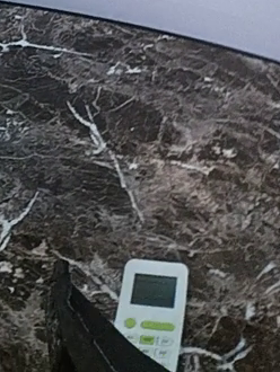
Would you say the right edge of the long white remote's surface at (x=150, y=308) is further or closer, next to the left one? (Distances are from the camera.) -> further
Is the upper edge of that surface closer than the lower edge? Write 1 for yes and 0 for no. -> 0
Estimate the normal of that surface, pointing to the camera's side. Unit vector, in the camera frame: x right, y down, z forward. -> [0.13, -0.55, -0.83]
